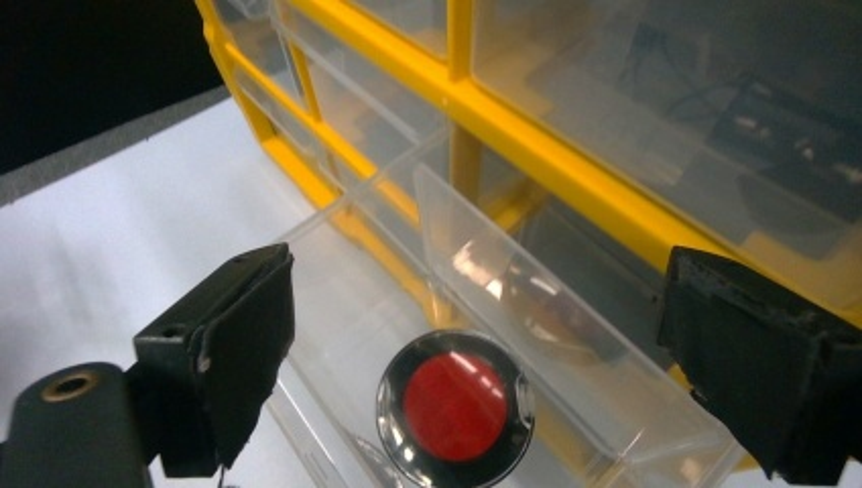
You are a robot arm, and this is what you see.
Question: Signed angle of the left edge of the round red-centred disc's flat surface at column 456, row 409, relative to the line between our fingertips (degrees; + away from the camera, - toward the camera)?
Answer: 6

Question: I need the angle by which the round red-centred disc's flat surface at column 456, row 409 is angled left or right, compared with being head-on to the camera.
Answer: left by 3°

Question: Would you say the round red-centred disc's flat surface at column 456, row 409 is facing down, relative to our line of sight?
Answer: no

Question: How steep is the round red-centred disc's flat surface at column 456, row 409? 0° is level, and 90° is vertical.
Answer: 4°

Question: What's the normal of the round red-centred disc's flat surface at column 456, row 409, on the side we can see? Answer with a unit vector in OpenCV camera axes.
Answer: [-0.10, -0.56, -0.82]

